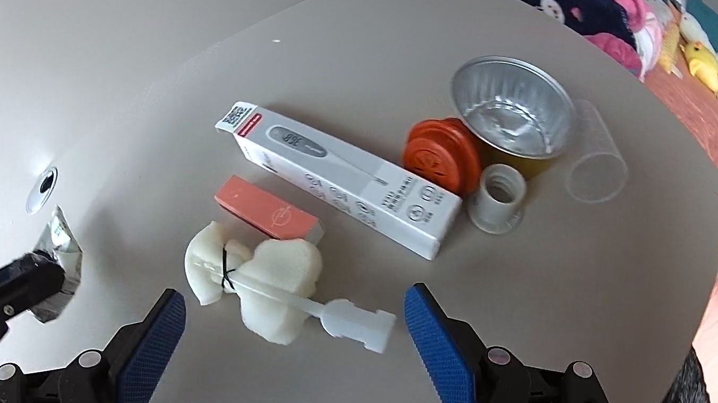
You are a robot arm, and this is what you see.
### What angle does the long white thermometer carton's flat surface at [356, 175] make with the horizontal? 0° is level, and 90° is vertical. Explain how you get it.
Normal (right, down, forward): x=-0.12, y=-0.47, z=-0.87
Up: x=-0.10, y=-0.50, z=-0.86
Result: 2°

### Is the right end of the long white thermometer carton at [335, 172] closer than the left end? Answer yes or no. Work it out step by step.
Ends: right [448, 232]; left [219, 115]
Axis, left to right (right, down, forward): x=0.82, y=0.45, z=-0.35
Result: yes

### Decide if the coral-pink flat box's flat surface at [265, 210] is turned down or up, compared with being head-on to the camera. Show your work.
Normal (right, down, forward): x=-0.12, y=-0.47, z=-0.88
Result: up

